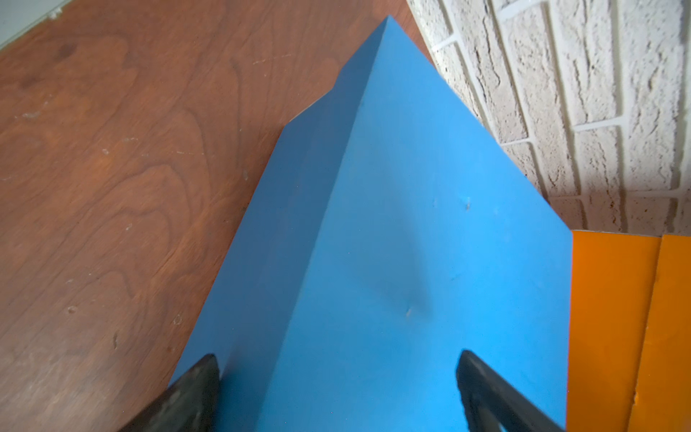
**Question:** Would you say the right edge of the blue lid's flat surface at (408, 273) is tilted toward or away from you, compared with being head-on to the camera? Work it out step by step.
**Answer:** Normal (right, down, forward): (0.52, -0.08, -0.85)
Result: away from me

